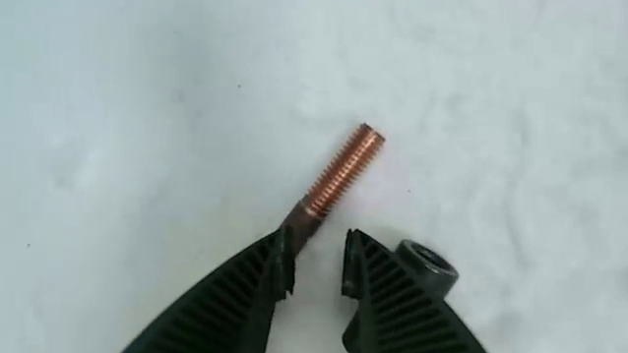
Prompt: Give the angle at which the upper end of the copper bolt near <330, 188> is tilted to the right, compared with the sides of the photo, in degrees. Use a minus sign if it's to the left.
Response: 39

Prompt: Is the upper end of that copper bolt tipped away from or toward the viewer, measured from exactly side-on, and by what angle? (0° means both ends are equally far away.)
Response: 18° toward.

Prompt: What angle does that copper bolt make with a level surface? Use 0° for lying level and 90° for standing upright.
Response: 2°.

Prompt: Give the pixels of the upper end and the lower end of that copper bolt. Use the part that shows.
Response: <376, 131> and <284, 244>

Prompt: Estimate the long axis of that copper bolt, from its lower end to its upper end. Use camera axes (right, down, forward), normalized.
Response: [0.59, -0.75, -0.30]

